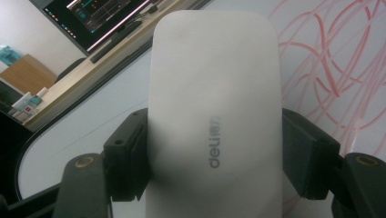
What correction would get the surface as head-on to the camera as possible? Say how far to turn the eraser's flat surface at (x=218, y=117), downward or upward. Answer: Turn it down by 3°.
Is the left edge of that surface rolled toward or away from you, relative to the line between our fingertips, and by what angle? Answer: Away by 2°.
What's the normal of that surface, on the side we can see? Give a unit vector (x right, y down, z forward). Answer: (-0.03, -0.10, -0.99)
